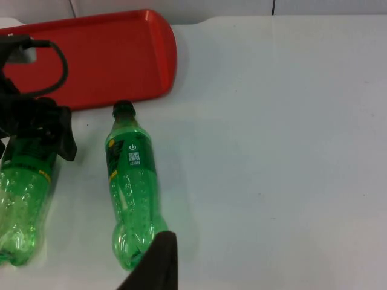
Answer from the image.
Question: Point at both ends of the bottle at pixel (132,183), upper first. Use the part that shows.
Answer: (124,101) and (141,268)

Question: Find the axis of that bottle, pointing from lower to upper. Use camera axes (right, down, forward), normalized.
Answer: [-0.18, -0.78, 0.60]

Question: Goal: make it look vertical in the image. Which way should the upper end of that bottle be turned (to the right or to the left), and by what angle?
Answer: Turn it right by 6°.

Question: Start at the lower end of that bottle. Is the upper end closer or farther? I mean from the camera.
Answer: Farther.

